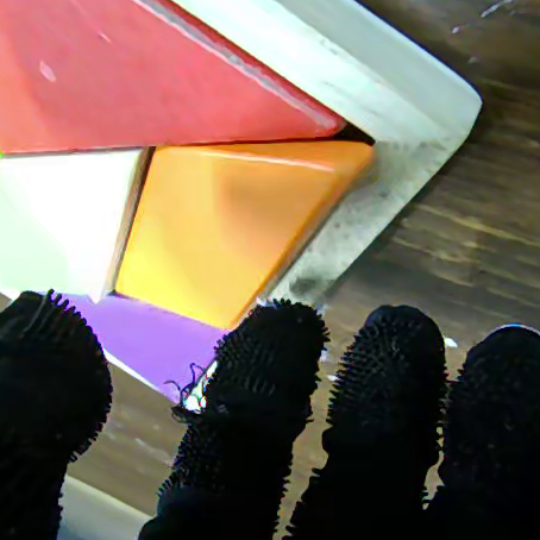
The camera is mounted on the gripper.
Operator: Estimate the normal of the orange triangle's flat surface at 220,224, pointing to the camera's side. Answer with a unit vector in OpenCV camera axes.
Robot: x=-0.44, y=0.70, z=-0.56
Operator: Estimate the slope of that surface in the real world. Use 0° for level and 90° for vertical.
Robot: 0 degrees
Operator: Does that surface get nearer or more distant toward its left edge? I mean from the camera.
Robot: More distant
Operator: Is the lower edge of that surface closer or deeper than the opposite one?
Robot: Deeper
